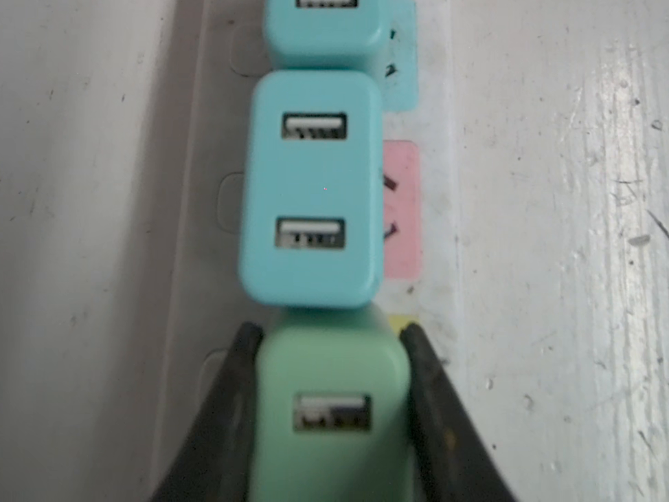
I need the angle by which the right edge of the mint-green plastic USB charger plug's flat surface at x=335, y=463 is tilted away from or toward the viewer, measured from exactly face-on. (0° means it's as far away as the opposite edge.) away from the viewer by 2 degrees
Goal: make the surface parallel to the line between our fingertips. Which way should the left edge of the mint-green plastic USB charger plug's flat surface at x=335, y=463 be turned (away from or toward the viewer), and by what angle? 0 degrees
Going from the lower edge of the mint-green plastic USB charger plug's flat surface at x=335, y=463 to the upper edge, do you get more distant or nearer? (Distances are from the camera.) nearer
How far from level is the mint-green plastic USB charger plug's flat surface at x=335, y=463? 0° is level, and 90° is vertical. 5 degrees
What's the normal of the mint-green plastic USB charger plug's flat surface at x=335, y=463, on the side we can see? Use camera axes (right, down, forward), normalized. (0.03, 0.09, -1.00)
